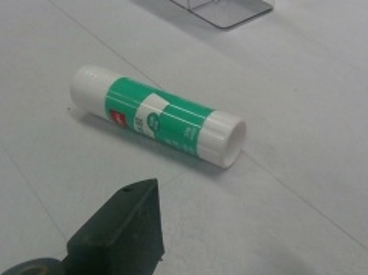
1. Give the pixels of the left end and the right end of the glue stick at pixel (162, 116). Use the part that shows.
(71, 82) and (241, 147)
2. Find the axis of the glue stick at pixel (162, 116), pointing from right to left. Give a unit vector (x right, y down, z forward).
(-0.83, -0.32, 0.45)
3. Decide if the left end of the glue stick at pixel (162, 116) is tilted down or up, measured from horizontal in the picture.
Up.
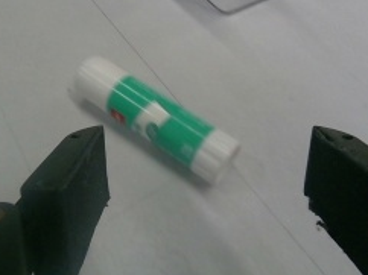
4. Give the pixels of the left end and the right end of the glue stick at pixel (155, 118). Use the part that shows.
(79, 69) and (228, 165)
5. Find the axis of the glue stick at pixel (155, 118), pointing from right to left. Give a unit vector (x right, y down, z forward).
(-0.81, -0.53, 0.26)
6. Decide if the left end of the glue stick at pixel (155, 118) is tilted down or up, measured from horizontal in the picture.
Up.
